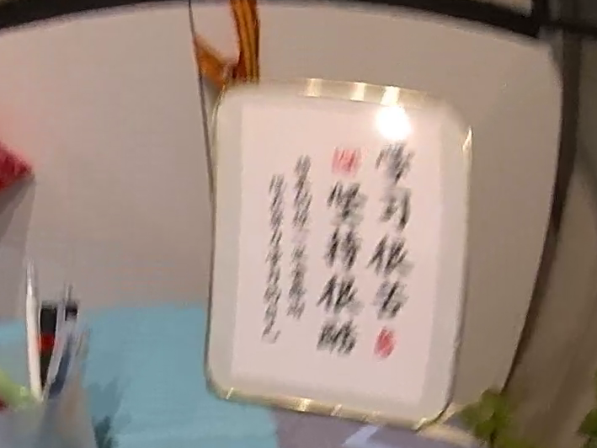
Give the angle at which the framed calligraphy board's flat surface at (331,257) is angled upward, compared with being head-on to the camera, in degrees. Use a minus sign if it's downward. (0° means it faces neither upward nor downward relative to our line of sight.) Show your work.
Normal (right, down, forward): (-0.06, -0.09, -0.99)
Result: 2
